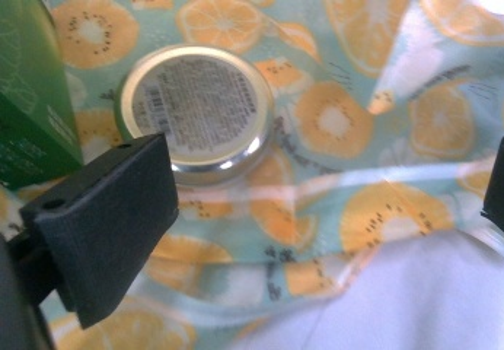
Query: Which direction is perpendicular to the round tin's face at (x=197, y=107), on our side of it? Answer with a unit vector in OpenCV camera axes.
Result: (0.03, -0.38, -0.92)
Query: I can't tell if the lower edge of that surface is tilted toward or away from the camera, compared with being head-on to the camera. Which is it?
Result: toward the camera
